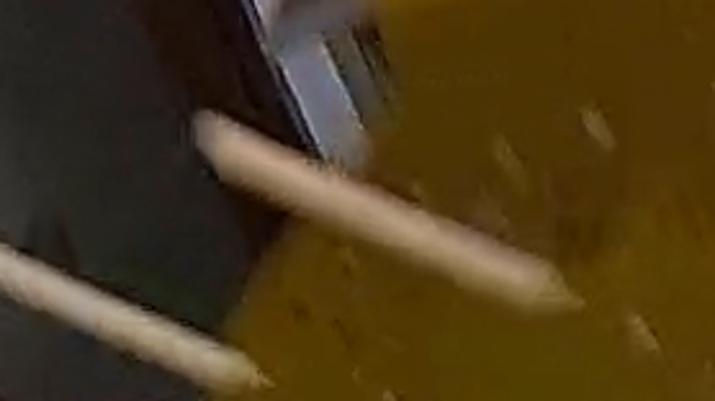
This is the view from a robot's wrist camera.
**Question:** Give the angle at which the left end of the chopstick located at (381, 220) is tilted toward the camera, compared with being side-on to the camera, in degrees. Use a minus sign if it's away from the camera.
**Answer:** 14

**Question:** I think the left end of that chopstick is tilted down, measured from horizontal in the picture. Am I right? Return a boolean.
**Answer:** False

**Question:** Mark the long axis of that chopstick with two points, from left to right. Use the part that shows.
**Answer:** (191, 130) and (576, 305)

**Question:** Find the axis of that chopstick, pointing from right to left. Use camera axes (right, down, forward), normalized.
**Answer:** [-0.90, -0.37, -0.21]

